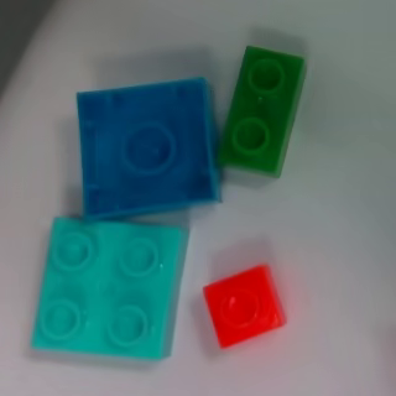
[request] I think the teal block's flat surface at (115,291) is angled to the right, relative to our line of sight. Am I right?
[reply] No
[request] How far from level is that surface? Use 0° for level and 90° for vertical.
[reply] 2 degrees
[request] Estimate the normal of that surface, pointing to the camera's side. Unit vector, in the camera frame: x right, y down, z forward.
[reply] [-0.25, -0.09, -0.96]
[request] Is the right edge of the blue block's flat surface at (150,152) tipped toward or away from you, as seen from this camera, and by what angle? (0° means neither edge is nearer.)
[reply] Toward me by 17 degrees
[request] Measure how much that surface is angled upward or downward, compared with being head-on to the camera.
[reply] Upward by 8 degrees
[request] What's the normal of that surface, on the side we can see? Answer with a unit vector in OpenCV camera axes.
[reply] [-0.24, -0.07, -0.97]
